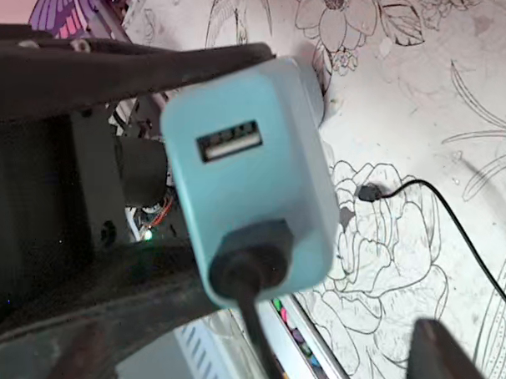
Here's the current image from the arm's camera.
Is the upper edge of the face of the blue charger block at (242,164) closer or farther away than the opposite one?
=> Closer
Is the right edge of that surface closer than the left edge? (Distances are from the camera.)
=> Yes
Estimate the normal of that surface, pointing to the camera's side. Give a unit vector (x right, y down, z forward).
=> x=-0.15, y=0.22, z=-0.96
